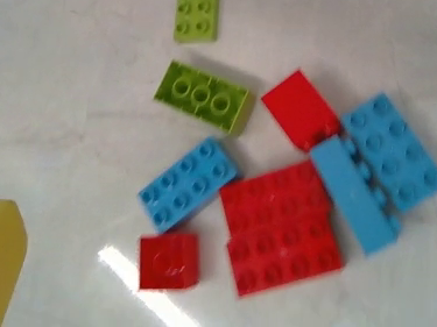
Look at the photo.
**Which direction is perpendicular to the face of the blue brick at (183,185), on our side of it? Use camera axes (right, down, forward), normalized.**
[-0.34, -0.10, -0.93]

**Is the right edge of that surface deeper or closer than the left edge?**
closer

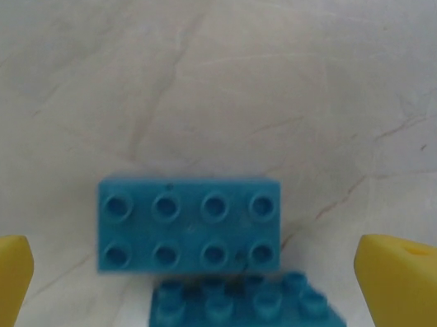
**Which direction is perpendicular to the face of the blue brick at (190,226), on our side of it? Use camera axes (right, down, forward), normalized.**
[0.14, 0.08, -0.99]

